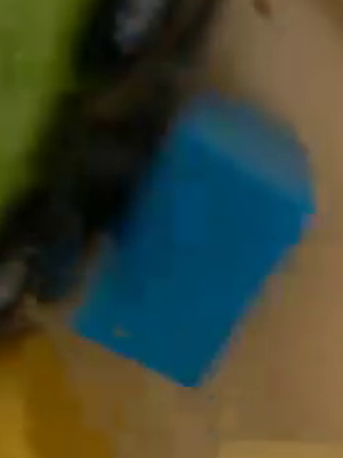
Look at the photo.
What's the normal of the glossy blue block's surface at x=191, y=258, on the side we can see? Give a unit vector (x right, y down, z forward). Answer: [-0.24, 0.30, -0.92]
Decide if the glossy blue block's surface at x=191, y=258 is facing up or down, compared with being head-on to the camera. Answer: down
